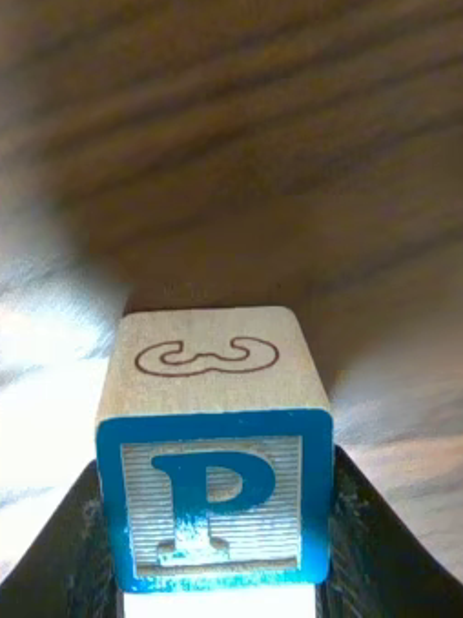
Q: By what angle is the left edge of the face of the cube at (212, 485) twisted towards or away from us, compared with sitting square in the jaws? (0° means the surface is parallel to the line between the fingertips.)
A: 3° towards
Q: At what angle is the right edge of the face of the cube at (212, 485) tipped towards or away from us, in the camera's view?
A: 4° away
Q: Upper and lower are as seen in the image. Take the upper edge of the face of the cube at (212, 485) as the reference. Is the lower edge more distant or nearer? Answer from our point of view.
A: more distant
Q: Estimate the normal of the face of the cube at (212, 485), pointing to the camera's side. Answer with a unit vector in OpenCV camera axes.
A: [0.09, 0.33, -0.94]
